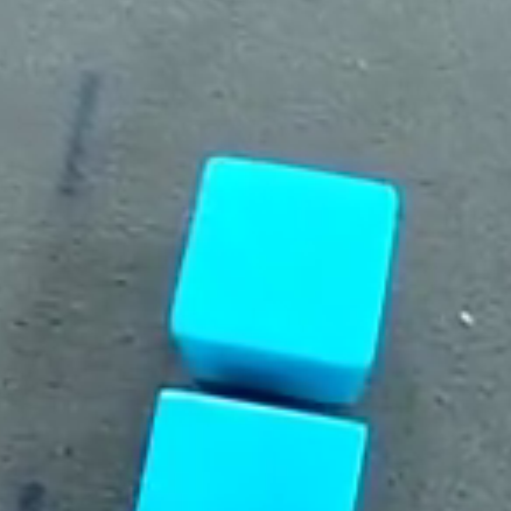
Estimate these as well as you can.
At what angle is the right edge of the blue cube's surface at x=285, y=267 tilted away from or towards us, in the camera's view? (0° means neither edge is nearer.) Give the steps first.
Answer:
Normal (right, down, forward): [-0.04, -0.40, -0.92]
Result: 0°
